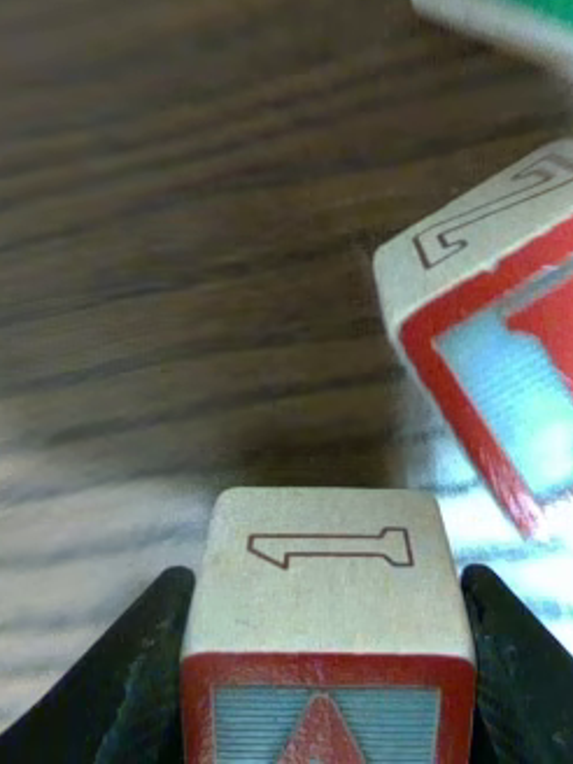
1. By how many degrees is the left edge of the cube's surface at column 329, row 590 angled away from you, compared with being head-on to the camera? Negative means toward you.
-4
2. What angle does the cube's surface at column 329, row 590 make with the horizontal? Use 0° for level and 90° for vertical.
89 deg.
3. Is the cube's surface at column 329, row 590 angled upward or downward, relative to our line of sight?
Up.
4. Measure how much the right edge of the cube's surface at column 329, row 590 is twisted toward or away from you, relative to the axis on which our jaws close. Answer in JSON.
{"direction": "away", "degrees": 1}
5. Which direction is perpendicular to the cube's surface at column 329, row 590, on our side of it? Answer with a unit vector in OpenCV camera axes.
x=0.02, y=-0.92, z=-0.40
